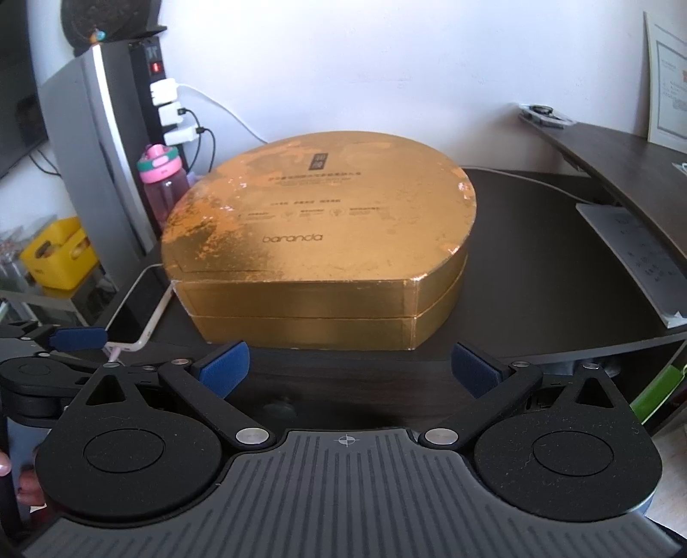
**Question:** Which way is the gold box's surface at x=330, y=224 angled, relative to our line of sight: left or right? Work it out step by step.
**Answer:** Normal (right, down, forward): [-0.12, -0.68, -0.72]
Result: Left.

